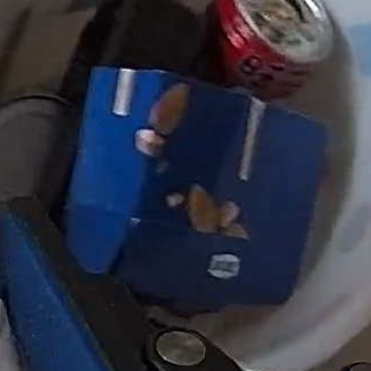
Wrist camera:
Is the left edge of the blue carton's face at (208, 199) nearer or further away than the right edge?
Nearer
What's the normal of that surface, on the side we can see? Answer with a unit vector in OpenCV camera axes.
(0.63, 0.10, -0.77)
